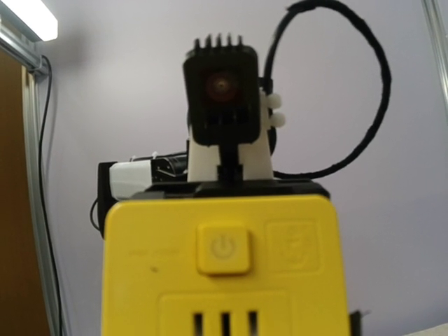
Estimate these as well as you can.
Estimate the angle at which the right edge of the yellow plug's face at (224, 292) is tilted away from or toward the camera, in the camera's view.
2° away from the camera.
